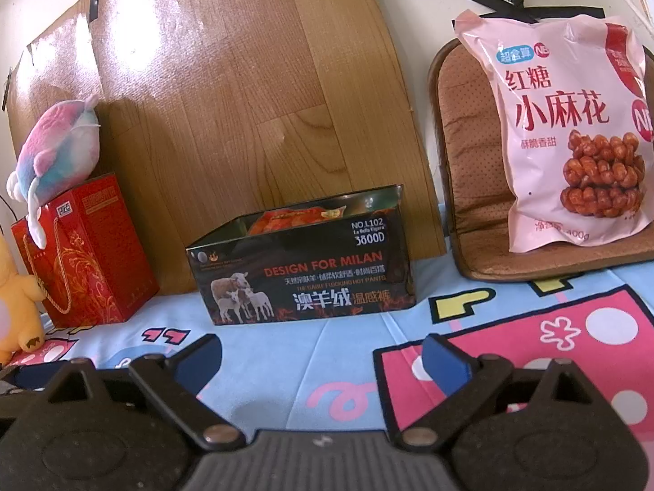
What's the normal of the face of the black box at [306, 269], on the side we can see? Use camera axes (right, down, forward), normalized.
[-0.23, 0.32, -0.92]
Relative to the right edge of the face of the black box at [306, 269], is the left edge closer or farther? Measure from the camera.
farther
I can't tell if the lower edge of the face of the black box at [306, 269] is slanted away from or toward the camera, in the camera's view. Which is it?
away
